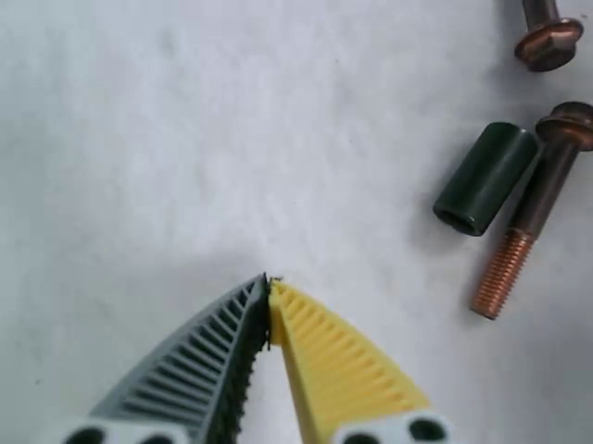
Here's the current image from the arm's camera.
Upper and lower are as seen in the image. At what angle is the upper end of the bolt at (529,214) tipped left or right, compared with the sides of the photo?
right by 25°
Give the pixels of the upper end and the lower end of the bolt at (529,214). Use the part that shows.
(581,102) and (482,315)
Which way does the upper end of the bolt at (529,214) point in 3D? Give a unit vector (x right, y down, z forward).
x=0.45, y=-0.89, z=0.06
